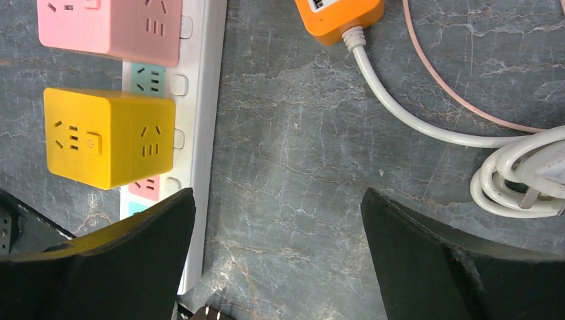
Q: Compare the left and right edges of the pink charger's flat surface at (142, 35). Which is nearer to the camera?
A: the left edge
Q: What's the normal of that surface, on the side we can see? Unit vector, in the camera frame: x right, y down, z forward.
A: x=0.93, y=0.22, z=-0.31
